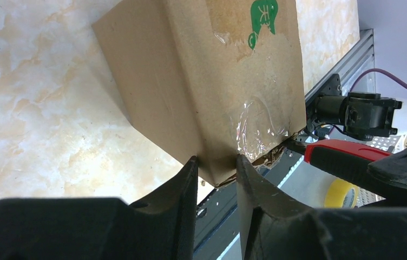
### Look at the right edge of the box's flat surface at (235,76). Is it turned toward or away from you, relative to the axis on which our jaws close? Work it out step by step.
Normal (right, down, forward): [0.48, 0.21, -0.85]
Line between the fingertips: [1.00, 0.00, -0.06]
Result: Away.

